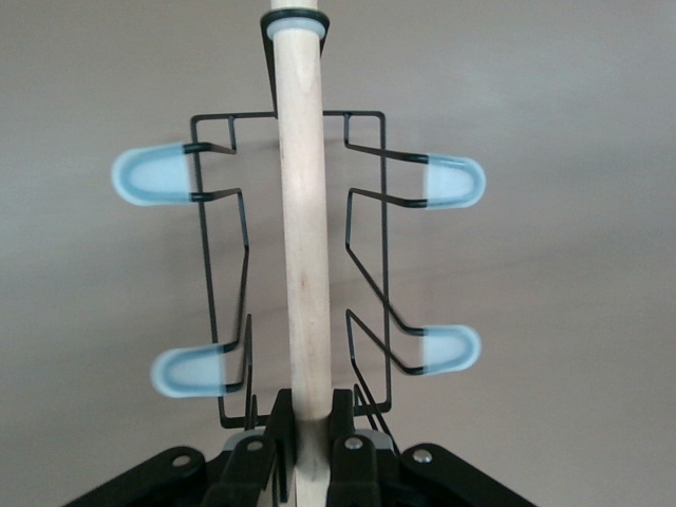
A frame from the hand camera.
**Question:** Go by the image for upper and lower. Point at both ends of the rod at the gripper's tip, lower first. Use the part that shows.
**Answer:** 317,506 and 297,29

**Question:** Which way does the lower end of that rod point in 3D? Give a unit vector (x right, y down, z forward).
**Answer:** [0.03, 0.99, 0.13]

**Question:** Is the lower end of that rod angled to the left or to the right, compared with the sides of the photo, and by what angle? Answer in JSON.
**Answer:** {"direction": "right", "degrees": 2}

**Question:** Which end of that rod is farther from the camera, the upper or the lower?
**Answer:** lower

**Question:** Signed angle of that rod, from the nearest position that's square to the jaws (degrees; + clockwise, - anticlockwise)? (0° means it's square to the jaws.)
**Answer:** -1

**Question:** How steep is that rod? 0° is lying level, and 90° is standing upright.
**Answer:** 3 degrees

